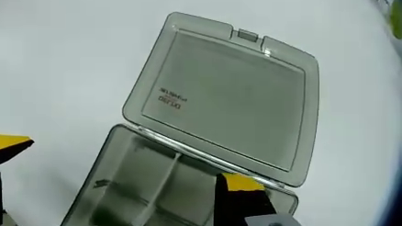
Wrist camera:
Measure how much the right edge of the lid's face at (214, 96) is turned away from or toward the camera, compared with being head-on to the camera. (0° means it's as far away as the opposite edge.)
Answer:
Away from the camera by 8°.
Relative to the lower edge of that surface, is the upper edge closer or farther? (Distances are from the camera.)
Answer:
Farther.
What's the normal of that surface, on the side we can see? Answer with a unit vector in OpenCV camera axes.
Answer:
(0.07, -0.26, -0.96)
